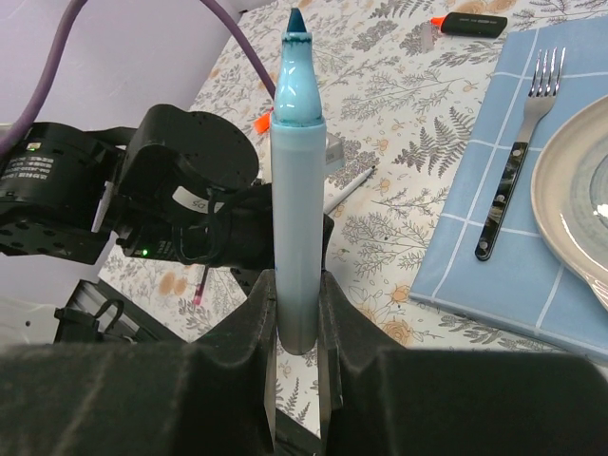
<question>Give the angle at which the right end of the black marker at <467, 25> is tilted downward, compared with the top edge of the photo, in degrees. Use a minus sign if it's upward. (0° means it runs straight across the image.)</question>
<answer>4</answer>
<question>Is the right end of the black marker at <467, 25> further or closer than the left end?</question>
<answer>closer</answer>
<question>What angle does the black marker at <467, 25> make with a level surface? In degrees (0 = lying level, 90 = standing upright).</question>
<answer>5°</answer>
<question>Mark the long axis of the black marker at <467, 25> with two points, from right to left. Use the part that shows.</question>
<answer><505, 27> and <430, 22></answer>
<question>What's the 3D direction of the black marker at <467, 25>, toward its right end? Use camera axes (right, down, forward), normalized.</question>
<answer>(0.63, 0.41, -0.66)</answer>
